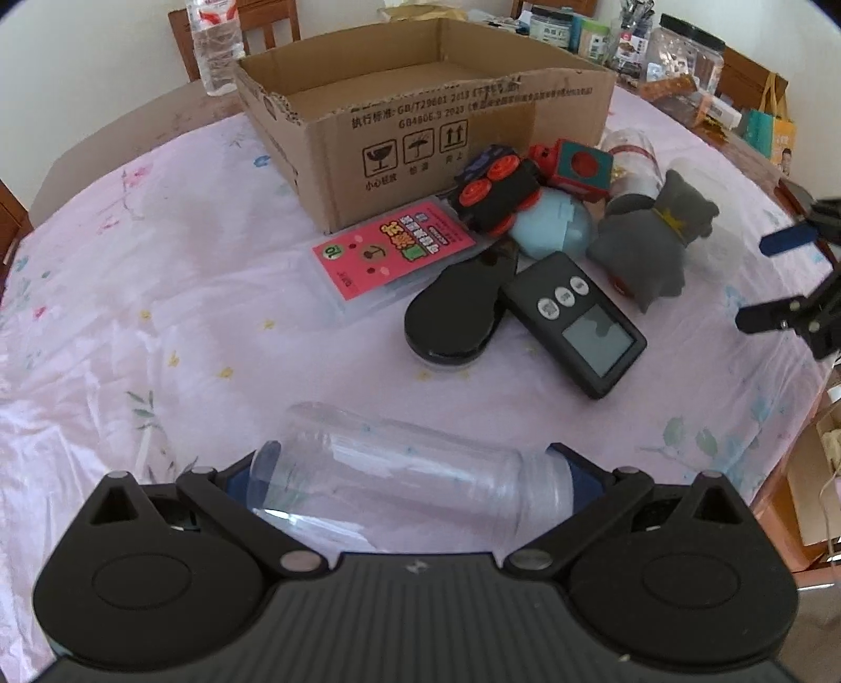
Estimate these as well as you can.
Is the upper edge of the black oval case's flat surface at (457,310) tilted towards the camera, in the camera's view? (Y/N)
N

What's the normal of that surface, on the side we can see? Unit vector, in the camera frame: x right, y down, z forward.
(0.01, -0.53, -0.85)

